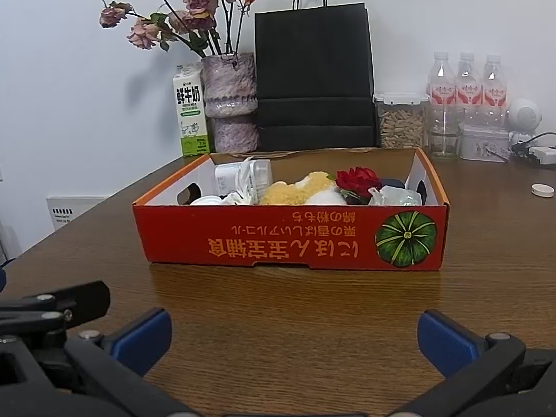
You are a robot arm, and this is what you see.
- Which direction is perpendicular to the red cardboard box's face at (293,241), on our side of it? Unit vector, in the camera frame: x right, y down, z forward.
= (-0.21, 0.42, -0.88)
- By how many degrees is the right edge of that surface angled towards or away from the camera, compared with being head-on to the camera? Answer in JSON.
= {"direction": "towards", "degrees": 12}
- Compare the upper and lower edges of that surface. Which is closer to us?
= upper
